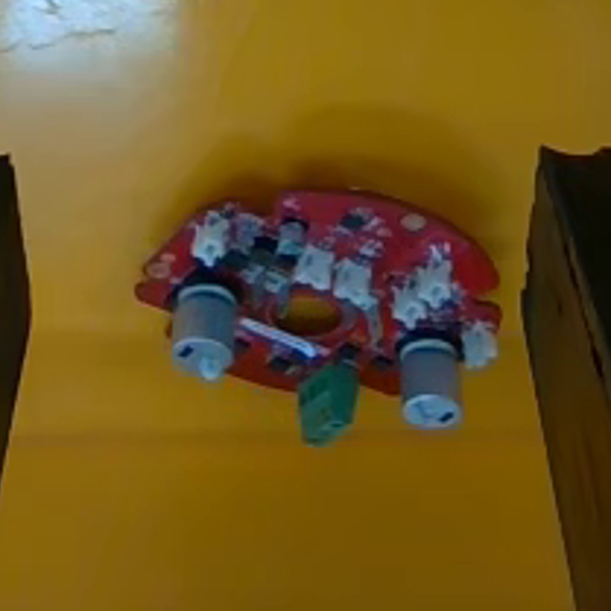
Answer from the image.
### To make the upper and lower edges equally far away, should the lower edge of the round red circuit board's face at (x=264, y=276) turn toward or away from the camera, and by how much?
turn it 58° toward the camera

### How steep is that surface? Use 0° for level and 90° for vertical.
10°

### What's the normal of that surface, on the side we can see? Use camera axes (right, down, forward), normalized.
x=-0.04, y=0.86, z=-0.51

